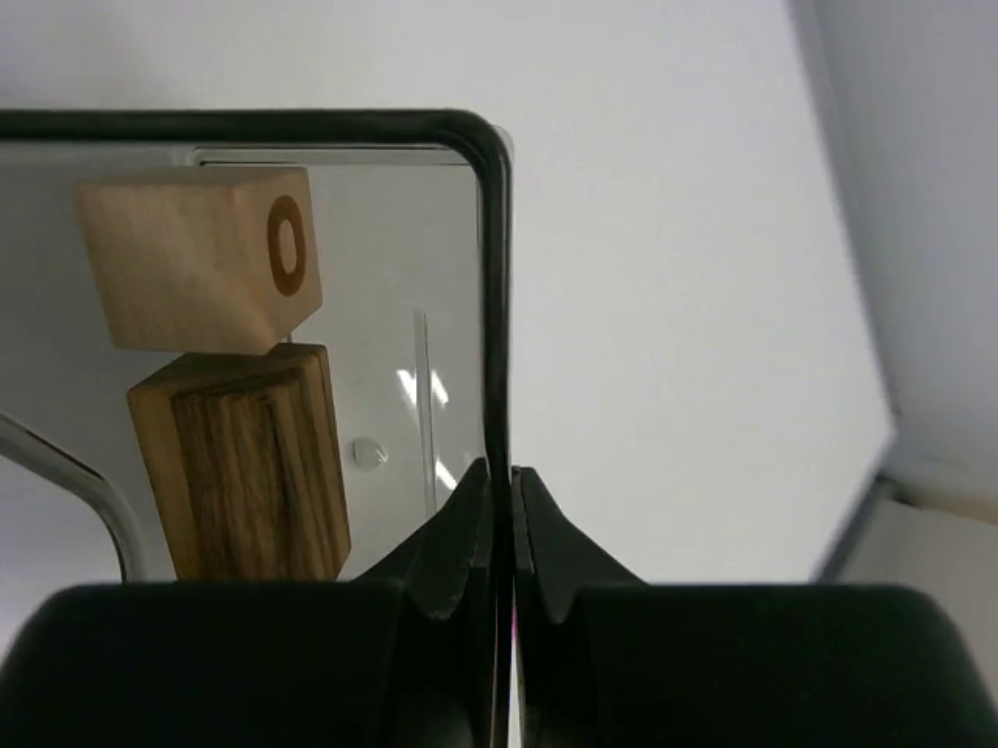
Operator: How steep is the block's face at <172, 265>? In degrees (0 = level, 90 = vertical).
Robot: 42 degrees
